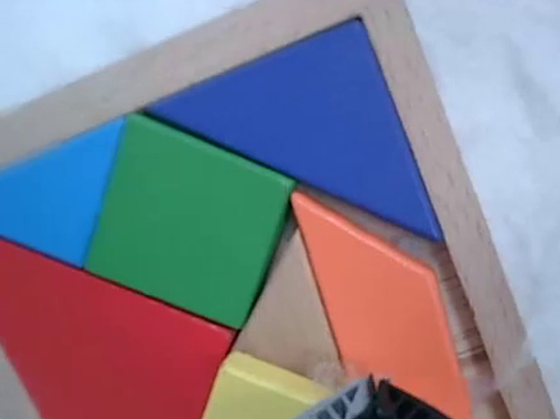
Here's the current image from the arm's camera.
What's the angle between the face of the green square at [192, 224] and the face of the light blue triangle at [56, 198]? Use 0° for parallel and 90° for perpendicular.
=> 0°
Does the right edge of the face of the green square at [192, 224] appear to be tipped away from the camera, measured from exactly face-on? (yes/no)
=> No
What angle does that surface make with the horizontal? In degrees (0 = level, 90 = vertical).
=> 3°
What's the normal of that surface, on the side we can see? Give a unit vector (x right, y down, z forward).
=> (-0.22, 0.10, -0.97)
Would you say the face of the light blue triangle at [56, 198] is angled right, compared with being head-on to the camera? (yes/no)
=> No
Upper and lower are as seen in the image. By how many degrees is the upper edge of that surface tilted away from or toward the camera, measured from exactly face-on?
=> 7° toward
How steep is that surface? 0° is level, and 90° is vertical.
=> 3°
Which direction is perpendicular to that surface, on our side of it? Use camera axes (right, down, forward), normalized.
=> (-0.22, 0.10, -0.97)
